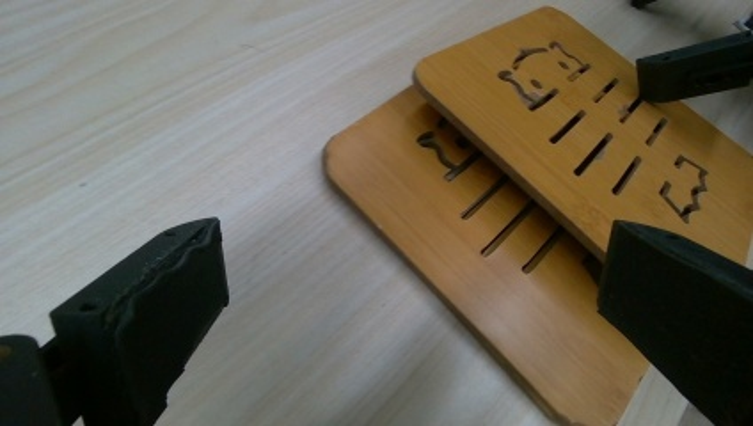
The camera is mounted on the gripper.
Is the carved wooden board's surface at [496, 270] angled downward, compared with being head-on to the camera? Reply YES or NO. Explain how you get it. Normal (right, down, forward): (0.16, -0.41, -0.90)
Result: NO
